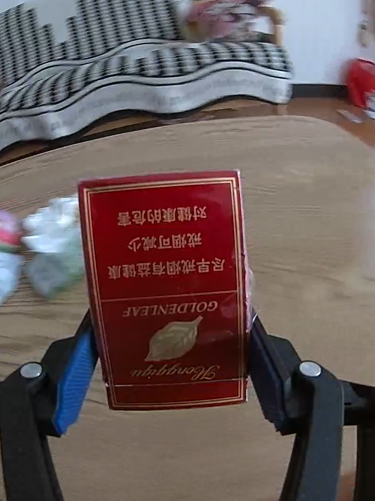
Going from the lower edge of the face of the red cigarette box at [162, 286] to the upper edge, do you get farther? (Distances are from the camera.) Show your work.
Normal (right, down, forward): x=0.05, y=0.11, z=-0.99
Result: no

